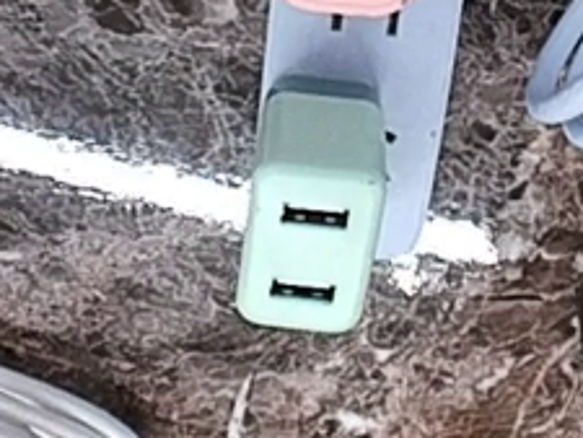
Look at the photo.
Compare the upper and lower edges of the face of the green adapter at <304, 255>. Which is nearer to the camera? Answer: The upper edge.
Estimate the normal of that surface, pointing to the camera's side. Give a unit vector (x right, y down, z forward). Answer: [-0.05, 0.52, -0.85]
